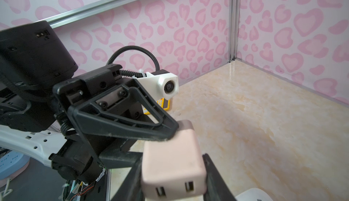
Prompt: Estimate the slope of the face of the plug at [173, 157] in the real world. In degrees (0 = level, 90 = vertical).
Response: 10 degrees

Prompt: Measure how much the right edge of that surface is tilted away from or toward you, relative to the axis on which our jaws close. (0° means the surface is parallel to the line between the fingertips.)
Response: Toward by 7 degrees

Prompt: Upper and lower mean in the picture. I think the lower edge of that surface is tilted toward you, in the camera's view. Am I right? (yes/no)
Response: Yes

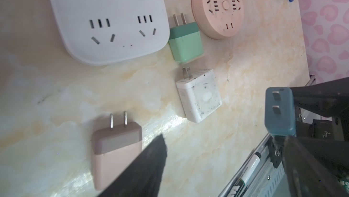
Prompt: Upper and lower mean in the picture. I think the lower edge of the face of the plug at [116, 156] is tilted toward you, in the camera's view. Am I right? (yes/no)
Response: No

